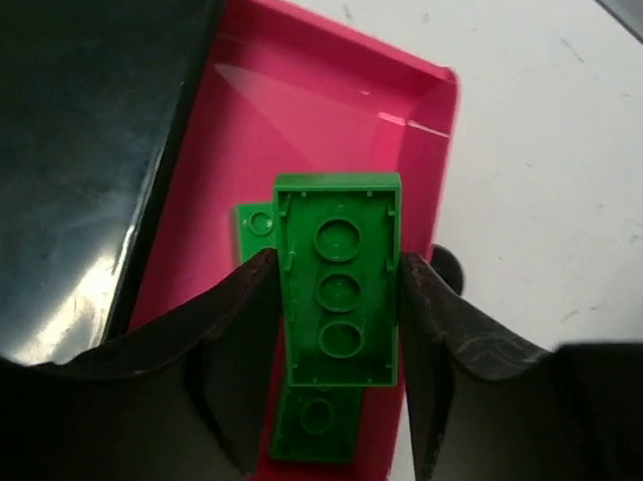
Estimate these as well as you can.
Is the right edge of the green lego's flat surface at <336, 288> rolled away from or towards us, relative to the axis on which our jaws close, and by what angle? away by 1 degree
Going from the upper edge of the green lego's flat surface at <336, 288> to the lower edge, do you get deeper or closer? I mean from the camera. deeper
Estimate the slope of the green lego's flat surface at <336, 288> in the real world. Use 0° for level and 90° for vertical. 25 degrees
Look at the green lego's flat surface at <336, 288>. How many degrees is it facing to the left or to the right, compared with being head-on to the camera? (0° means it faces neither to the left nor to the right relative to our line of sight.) left by 1 degree
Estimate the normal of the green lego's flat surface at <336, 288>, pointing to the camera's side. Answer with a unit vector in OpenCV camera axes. (-0.05, 0.26, -0.96)
